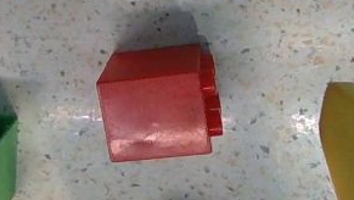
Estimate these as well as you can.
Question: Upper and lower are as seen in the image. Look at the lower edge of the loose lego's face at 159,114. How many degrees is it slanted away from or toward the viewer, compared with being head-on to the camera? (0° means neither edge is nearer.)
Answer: 26 degrees away from the viewer.

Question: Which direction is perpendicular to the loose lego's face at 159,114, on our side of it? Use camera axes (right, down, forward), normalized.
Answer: [-0.06, 0.41, -0.91]

